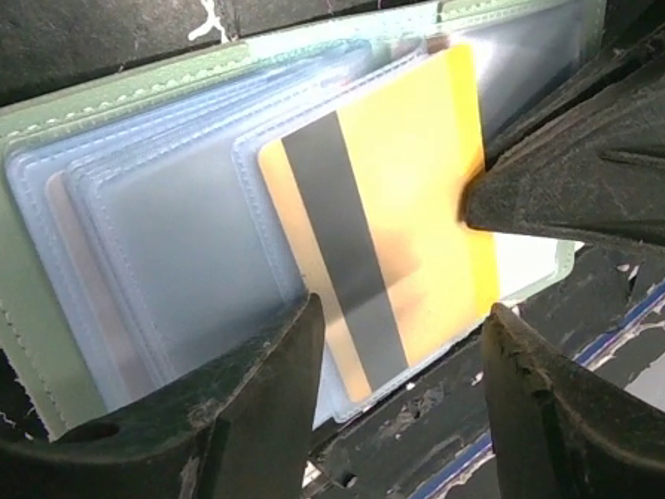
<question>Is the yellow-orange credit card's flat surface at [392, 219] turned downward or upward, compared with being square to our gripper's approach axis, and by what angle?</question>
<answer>Upward by 19 deg</answer>
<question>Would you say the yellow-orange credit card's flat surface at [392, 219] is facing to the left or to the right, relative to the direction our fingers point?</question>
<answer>To the right</answer>
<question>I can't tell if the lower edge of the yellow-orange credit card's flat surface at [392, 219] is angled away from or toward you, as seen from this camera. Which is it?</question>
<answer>Away from me</answer>
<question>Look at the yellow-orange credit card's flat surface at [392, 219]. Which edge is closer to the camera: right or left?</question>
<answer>The left edge</answer>
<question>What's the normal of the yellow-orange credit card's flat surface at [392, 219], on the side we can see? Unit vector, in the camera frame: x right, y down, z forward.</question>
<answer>(0.51, 0.44, -0.74)</answer>
